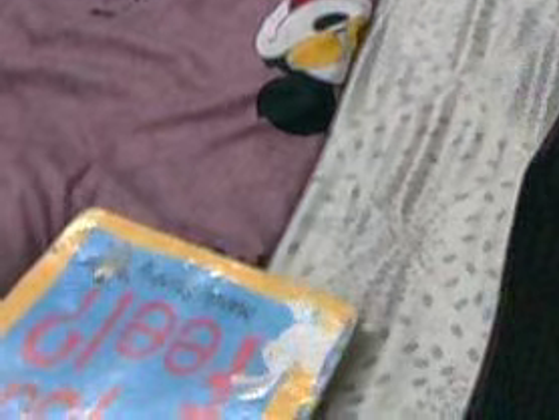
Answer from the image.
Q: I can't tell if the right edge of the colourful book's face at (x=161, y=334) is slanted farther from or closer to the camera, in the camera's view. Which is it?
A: closer
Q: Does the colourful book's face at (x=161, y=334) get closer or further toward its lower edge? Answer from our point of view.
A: closer
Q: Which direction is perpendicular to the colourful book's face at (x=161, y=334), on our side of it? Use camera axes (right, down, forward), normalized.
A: (-0.13, -0.45, -0.88)
